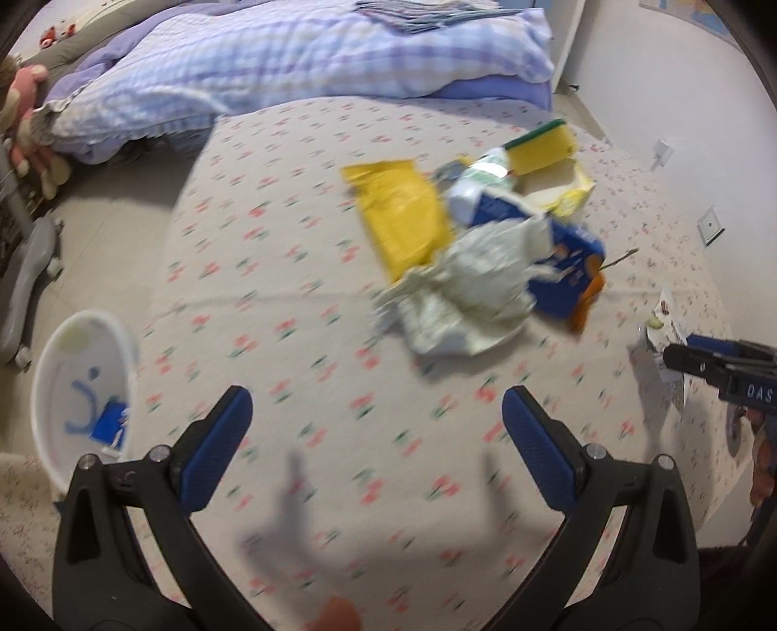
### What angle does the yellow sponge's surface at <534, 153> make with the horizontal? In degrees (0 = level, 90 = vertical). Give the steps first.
Normal (right, down, forward): (-0.53, 0.73, -0.42)
Up: (0.08, -0.43, -0.90)
Result: 89 deg

